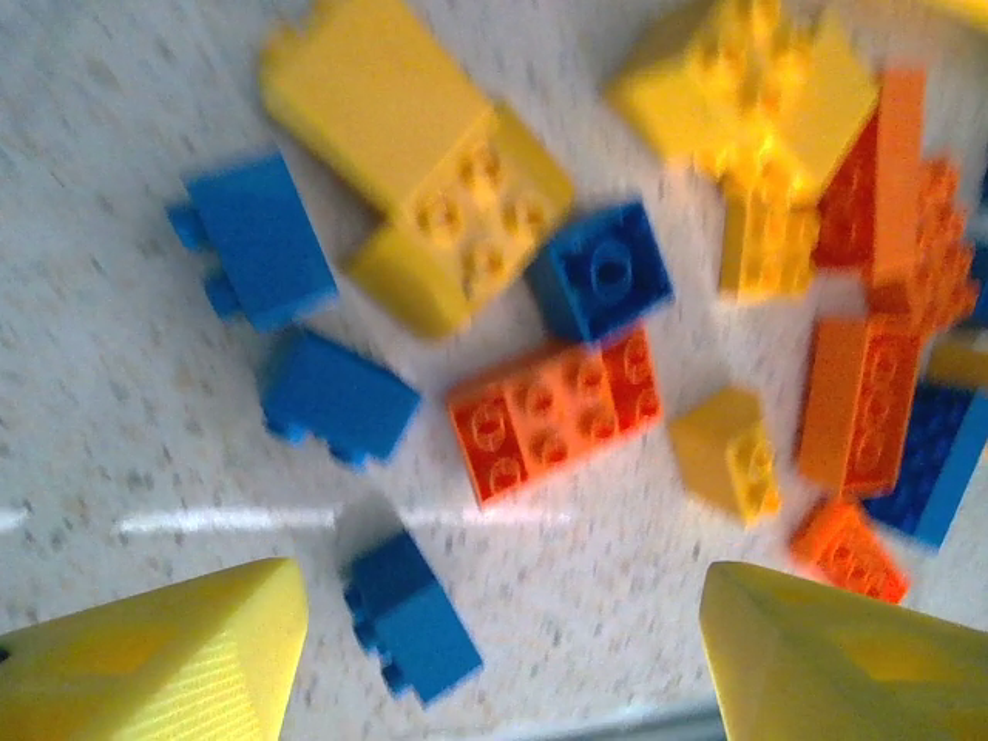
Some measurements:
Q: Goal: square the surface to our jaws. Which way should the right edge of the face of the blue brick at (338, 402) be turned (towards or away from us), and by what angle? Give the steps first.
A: Normal (right, down, forward): x=0.38, y=0.18, z=-0.91
Line between the fingertips: x=1.00, y=0.00, z=-0.02
Result: turn it 23 degrees towards us
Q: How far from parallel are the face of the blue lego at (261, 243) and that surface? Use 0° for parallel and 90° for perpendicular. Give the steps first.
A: Normal (right, down, forward): x=0.37, y=0.17, z=-0.91
Other normal: x=0.38, y=0.18, z=-0.91
Result: 1 degree
